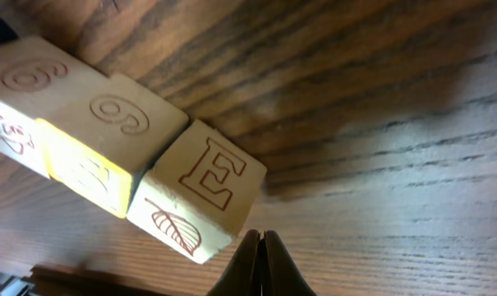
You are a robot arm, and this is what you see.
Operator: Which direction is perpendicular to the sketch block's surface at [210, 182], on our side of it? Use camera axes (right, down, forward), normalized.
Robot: (0.45, -0.53, -0.72)
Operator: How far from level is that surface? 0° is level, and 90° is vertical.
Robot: 87°
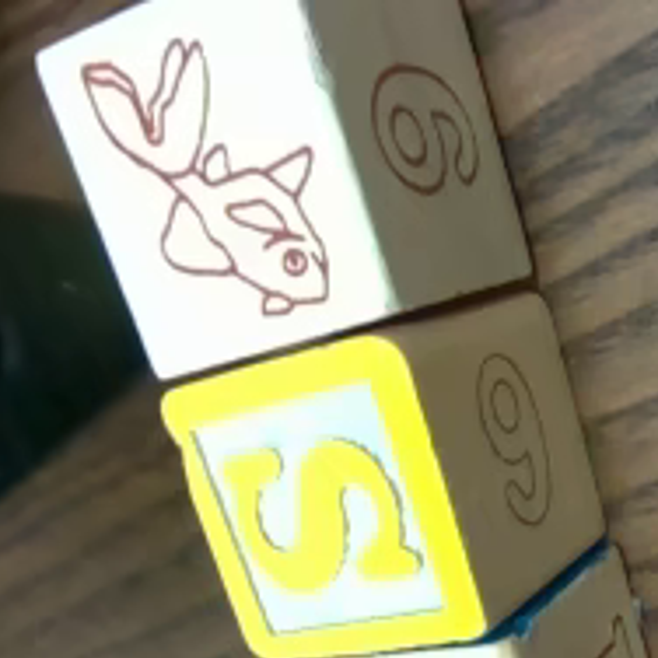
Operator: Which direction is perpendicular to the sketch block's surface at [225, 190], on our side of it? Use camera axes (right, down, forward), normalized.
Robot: (-0.52, 0.16, -0.84)
